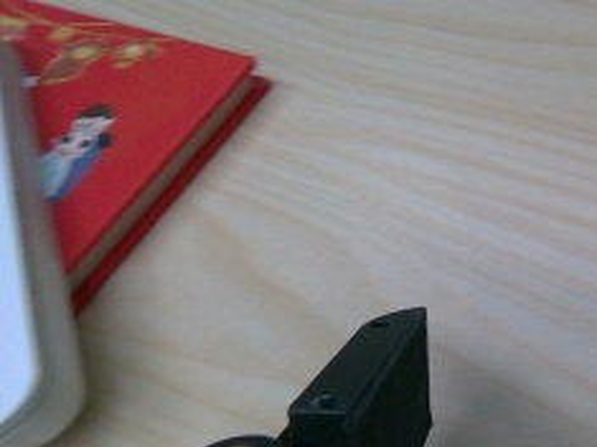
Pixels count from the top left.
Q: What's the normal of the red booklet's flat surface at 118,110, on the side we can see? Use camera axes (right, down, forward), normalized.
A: (-0.36, -0.58, -0.73)
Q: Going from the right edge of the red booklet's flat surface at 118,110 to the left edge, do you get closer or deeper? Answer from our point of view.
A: Deeper
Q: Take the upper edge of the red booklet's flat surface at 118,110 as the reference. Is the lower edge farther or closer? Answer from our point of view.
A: Closer
